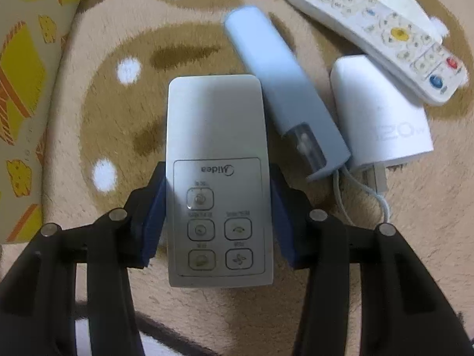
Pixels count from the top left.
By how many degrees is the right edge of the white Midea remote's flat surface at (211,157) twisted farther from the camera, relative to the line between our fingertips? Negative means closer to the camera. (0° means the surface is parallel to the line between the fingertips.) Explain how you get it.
Normal (right, down, forward): x=0.00, y=-0.08, z=-1.00
Line between the fingertips: x=1.00, y=-0.01, z=0.09
Result: -5

